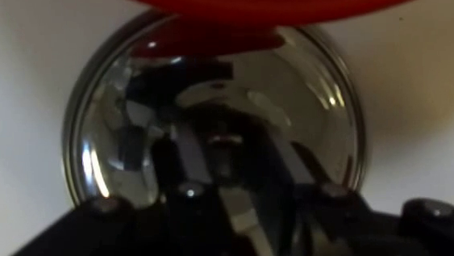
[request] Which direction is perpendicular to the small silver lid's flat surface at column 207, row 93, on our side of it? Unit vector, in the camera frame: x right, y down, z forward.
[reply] [0.19, 0.17, -0.97]
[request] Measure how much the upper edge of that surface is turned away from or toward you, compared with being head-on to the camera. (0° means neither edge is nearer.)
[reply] 6° toward me
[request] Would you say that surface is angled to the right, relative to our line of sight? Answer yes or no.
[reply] yes
